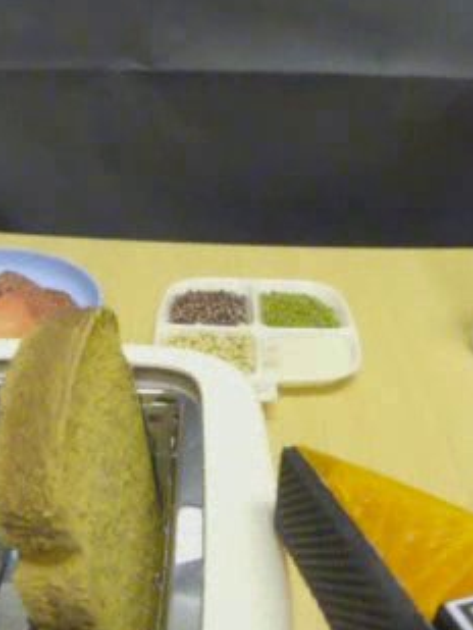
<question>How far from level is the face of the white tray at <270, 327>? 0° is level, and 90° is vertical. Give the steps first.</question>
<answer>Normal (right, down, forward): x=0.07, y=-0.86, z=-0.50
Up: x=0.05, y=-0.87, z=-0.48
Result: 1 deg</answer>
